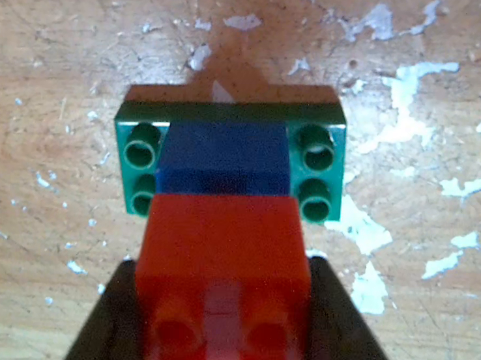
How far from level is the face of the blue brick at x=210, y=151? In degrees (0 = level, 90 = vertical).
85 degrees
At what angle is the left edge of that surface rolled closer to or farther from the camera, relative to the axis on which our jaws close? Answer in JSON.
{"direction": "closer", "degrees": 1}
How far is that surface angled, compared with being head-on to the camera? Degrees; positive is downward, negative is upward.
-60
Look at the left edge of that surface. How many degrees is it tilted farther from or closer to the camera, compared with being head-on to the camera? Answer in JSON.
{"direction": "closer", "degrees": 1}
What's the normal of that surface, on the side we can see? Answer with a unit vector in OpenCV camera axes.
(0.03, -0.83, -0.55)
